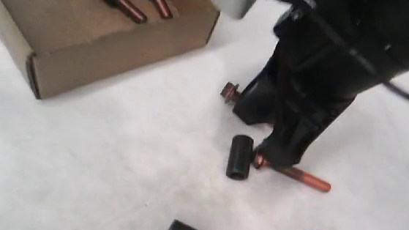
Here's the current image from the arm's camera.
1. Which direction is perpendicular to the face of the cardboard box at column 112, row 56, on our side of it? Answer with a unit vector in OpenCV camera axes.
(0.57, 0.71, -0.42)
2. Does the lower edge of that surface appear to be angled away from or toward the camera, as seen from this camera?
away from the camera
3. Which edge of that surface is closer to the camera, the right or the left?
the left edge
